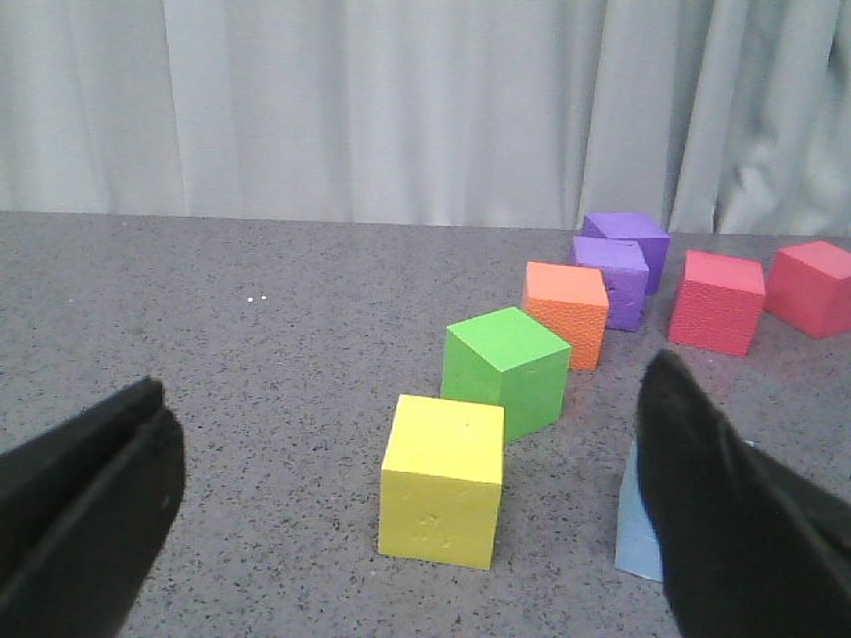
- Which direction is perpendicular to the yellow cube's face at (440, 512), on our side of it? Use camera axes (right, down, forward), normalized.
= x=-0.13, y=0.51, z=-0.85
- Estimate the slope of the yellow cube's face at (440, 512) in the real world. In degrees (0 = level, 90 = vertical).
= 90°.
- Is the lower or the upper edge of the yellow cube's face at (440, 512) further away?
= Lower.
